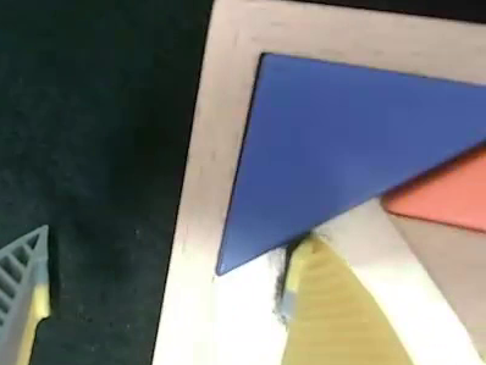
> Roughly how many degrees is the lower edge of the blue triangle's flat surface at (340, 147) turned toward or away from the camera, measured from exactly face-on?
16 degrees away
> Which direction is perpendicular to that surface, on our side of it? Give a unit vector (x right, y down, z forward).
x=-0.02, y=0.32, z=-0.95
